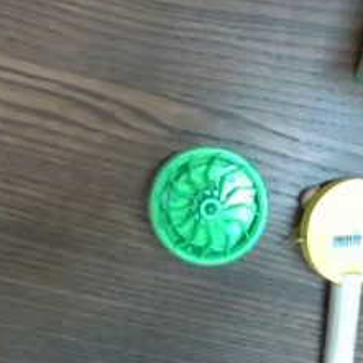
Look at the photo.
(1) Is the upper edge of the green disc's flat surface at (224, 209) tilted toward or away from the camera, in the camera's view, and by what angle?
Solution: 4° toward
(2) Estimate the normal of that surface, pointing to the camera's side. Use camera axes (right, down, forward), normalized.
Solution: (-0.02, 0.02, -1.00)
